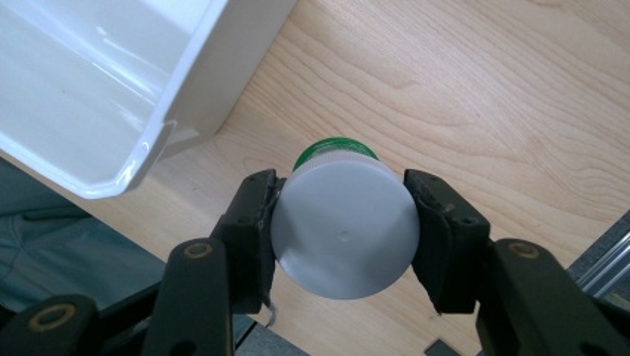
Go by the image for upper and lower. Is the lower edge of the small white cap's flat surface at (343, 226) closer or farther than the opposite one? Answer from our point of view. farther
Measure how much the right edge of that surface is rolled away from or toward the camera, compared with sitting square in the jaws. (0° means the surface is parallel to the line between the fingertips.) 2 degrees toward
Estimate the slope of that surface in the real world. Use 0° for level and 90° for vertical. 6 degrees
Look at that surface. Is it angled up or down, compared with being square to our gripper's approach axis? up
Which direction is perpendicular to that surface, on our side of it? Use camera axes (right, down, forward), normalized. x=-0.03, y=0.17, z=-0.99
